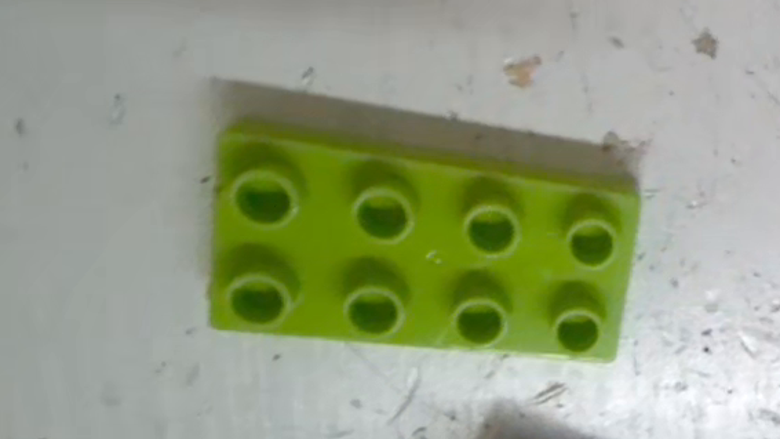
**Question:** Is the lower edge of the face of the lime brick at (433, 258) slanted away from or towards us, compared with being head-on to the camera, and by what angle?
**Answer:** 20° away

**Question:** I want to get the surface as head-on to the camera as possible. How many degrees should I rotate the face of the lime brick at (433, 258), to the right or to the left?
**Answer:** turn it 7° right

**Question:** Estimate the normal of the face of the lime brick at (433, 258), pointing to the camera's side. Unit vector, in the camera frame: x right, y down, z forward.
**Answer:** [-0.16, 0.31, -0.94]

